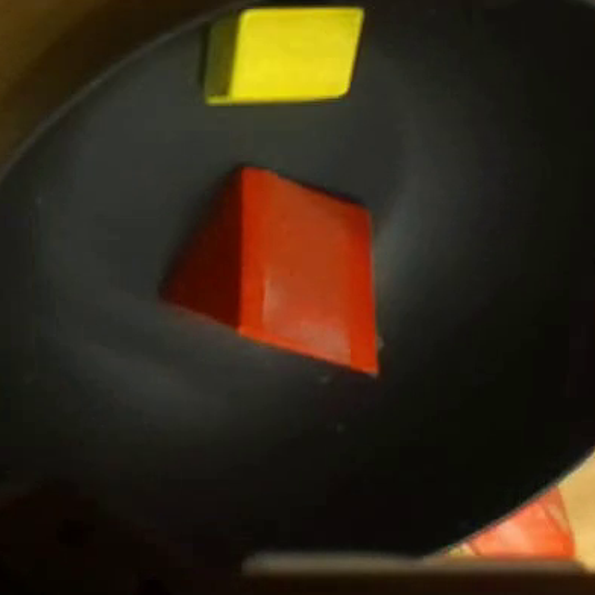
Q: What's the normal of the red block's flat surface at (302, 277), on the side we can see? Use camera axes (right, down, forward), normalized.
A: x=0.57, y=-0.34, z=-0.75
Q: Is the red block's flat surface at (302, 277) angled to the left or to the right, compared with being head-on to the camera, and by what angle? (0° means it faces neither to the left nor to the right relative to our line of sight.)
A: right by 38°
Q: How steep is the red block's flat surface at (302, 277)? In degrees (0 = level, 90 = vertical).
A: 59°
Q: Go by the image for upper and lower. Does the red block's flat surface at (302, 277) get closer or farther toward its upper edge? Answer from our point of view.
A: farther
